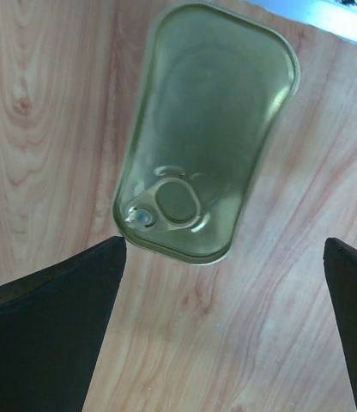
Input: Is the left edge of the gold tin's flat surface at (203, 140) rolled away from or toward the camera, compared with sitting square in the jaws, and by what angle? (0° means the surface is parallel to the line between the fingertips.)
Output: Away from the camera by 2 deg
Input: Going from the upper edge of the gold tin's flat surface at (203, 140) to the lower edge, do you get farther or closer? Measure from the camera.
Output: Farther
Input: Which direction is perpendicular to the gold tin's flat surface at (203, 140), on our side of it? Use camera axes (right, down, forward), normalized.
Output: x=-0.19, y=0.41, z=-0.89
